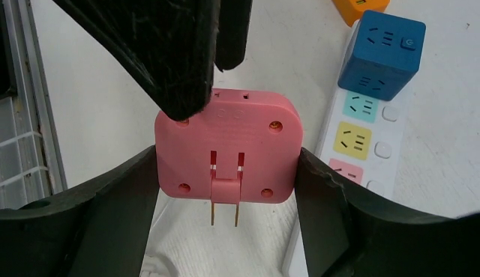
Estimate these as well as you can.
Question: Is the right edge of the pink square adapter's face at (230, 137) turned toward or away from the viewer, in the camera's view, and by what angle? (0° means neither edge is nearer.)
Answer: 2 degrees toward the viewer

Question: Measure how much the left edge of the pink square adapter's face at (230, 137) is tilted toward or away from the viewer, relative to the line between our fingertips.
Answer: 0 degrees

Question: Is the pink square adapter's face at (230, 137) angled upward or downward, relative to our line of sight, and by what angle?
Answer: 28 degrees downward

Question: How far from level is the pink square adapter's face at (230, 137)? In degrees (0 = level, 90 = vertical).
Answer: 46 degrees

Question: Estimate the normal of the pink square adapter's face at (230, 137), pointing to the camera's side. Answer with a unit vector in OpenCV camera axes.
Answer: [-0.01, 0.47, -0.88]

